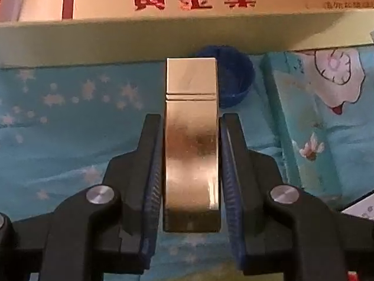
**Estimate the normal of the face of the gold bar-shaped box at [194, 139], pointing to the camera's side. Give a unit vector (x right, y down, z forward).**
x=-0.05, y=-0.20, z=-0.98

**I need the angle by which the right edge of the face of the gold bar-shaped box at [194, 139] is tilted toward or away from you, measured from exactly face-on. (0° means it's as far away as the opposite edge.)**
2° toward.

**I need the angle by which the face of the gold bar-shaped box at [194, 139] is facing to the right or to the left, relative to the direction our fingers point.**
4° left.

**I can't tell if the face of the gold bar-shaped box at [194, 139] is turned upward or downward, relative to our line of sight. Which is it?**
Up.

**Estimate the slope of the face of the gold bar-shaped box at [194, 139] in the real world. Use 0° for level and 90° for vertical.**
16°.

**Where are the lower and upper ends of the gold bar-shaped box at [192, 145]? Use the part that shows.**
[196, 232] and [189, 58]

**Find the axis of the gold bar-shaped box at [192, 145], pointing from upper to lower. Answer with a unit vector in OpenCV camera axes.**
x=0.03, y=0.98, z=-0.19

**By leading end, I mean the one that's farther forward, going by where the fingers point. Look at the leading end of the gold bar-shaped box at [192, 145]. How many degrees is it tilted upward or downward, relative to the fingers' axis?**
46° up.

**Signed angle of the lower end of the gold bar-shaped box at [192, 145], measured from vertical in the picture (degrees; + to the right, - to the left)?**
2

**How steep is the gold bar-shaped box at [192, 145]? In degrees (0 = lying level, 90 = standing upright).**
12°.

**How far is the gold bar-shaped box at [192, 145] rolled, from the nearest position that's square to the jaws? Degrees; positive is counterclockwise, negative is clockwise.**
3

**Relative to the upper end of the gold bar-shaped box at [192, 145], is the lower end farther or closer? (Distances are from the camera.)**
Closer.

